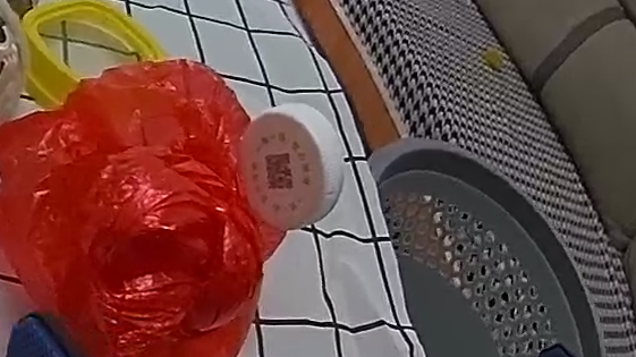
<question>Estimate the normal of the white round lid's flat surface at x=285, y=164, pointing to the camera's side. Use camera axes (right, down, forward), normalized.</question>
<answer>x=-0.46, y=0.17, z=-0.87</answer>
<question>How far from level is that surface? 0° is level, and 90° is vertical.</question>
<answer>82°</answer>
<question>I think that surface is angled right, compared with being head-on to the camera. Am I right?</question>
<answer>no</answer>
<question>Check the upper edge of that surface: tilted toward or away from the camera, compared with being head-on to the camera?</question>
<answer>toward</answer>
